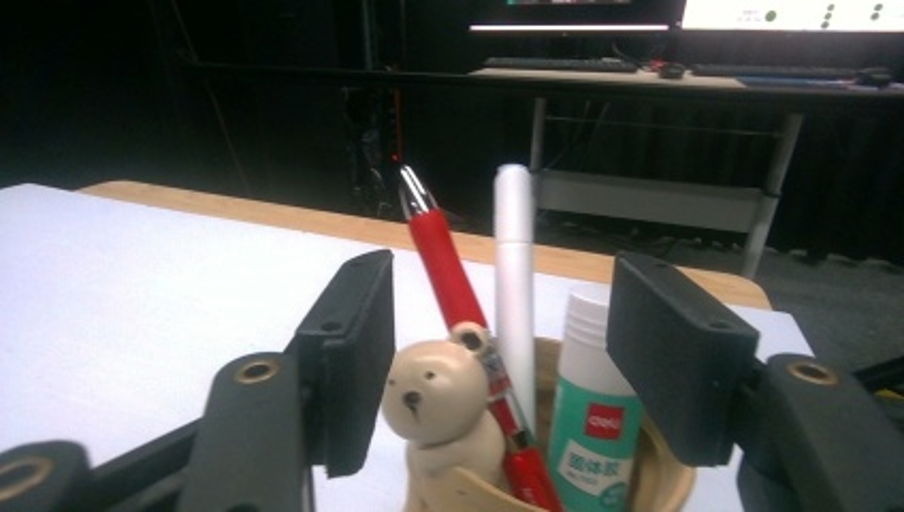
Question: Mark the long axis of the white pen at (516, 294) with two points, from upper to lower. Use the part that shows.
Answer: (511, 164) and (522, 429)

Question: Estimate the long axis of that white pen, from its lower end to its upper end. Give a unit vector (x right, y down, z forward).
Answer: [0.00, -0.97, 0.25]

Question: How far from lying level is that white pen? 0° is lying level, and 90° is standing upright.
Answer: 50 degrees.

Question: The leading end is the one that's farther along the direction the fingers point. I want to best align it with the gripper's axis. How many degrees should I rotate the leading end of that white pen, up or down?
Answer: Turn it 58 degrees down.

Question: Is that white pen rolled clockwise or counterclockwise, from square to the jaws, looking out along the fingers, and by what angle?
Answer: 1 degree counterclockwise.

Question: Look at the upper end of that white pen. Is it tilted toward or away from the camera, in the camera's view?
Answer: Away.

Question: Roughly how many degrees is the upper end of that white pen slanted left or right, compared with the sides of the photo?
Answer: 2 degrees left.

